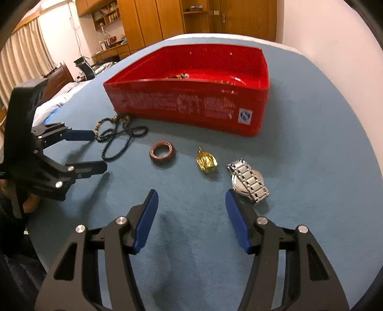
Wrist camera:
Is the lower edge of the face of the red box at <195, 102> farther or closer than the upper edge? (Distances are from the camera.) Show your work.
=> Normal (right, down, forward): (-0.35, 0.76, -0.55)
Result: Farther
